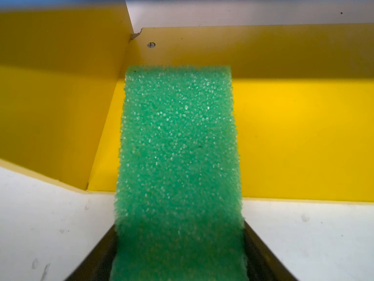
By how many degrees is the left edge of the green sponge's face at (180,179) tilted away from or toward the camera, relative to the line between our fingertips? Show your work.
Normal (right, down, forward): x=0.10, y=-0.25, z=-0.96
Line between the fingertips: x=1.00, y=-0.01, z=0.06
Result: Toward the camera by 2 deg.
